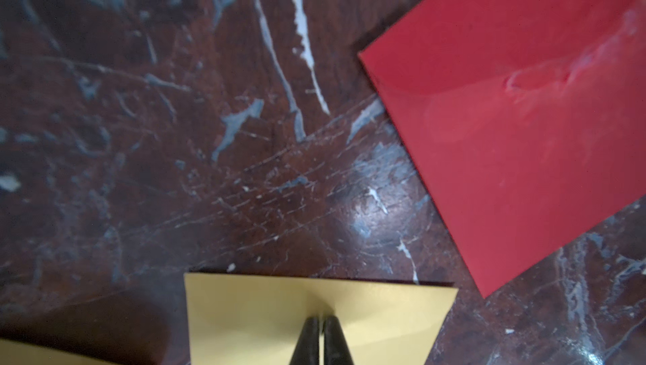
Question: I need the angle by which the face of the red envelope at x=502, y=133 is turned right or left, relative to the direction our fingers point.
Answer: right by 7°

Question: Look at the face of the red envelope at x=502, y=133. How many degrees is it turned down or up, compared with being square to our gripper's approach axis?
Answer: up by 2°

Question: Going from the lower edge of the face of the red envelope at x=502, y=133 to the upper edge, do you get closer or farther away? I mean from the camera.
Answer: closer

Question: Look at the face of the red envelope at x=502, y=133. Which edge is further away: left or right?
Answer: the right edge

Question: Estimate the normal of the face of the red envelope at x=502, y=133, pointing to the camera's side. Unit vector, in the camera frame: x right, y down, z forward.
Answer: [0.12, 0.35, -0.93]

